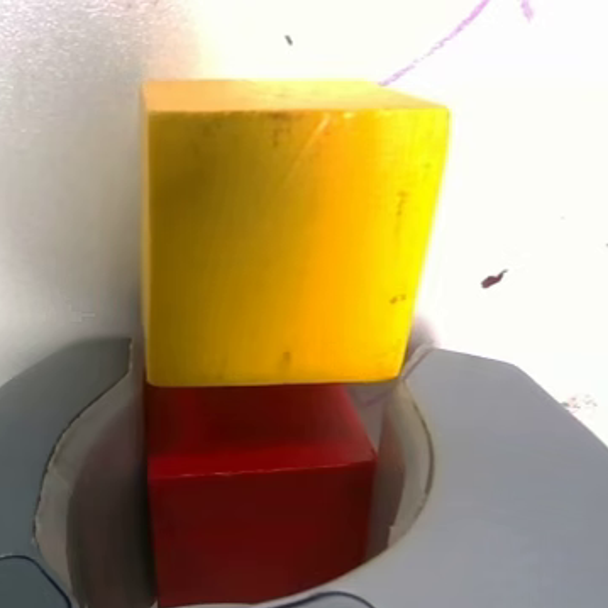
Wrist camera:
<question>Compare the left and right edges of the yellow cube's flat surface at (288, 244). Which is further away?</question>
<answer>right</answer>
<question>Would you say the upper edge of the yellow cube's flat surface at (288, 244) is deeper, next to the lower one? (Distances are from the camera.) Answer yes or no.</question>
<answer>no</answer>
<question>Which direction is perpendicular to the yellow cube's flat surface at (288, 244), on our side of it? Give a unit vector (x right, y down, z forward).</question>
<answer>x=0.21, y=0.36, z=-0.91</answer>
